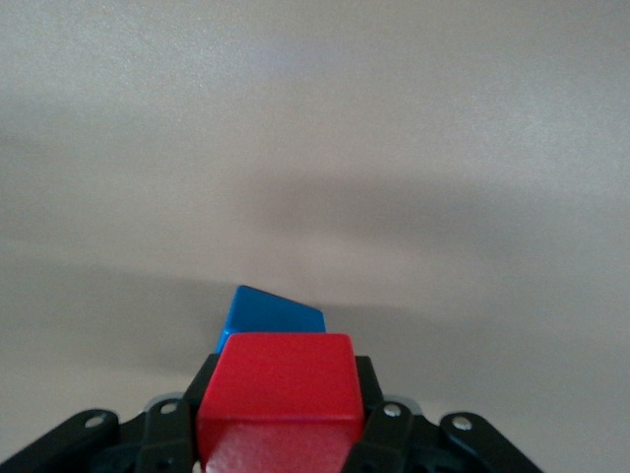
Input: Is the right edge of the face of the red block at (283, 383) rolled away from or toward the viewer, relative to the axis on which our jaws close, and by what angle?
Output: Away by 2°.
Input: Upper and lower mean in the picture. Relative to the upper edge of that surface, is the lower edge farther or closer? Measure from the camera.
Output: Closer.
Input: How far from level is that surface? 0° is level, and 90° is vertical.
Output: 85°.
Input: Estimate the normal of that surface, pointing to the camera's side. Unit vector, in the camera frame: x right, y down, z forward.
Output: x=0.02, y=-0.94, z=-0.34
